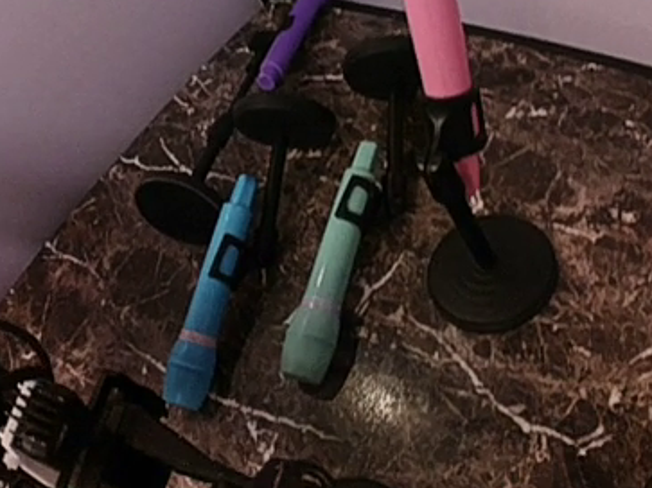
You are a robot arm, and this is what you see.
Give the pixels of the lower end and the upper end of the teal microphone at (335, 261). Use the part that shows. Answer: (297, 380) and (374, 143)
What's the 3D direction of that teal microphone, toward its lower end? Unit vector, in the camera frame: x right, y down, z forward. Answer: x=-0.30, y=0.90, z=-0.33
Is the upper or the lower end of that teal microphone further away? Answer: The upper end.
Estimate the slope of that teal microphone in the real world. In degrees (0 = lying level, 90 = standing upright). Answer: 6 degrees.
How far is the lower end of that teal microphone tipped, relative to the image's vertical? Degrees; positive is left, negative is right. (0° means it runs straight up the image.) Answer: 18
